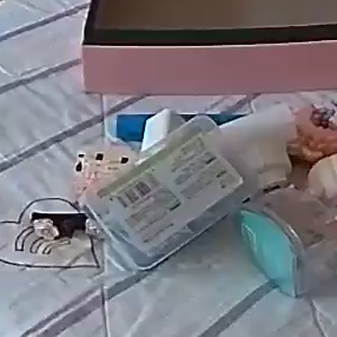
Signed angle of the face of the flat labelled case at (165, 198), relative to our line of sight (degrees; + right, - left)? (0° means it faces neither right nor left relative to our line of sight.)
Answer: 11
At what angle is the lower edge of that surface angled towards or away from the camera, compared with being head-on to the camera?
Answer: towards the camera by 6 degrees
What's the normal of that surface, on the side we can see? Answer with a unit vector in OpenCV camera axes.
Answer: [0.19, -0.15, -0.97]
